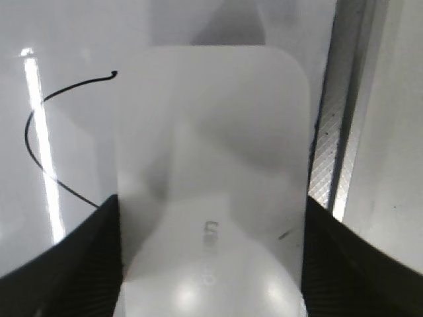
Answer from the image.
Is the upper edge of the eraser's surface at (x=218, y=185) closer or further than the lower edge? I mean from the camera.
closer
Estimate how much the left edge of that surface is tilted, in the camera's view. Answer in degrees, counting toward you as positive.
-2
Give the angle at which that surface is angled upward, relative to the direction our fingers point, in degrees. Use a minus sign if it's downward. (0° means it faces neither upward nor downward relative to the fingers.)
14
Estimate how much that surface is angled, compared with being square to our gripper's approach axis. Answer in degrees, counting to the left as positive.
4
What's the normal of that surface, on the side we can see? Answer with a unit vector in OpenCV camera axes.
[-0.05, 0.21, -0.98]
